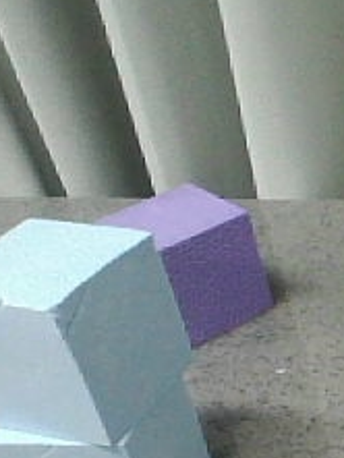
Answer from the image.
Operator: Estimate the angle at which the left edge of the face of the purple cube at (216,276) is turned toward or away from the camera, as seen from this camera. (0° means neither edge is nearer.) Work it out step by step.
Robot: Normal (right, down, forward): (0.51, 0.25, -0.82)
Result: Toward by 34 degrees.
